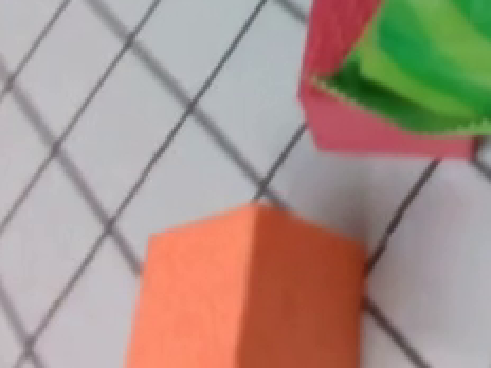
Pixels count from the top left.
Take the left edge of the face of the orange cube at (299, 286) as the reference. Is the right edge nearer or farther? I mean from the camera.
farther
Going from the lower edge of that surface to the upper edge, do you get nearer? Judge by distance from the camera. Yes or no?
no
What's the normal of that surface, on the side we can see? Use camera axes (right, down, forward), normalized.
(0.66, -0.16, -0.73)
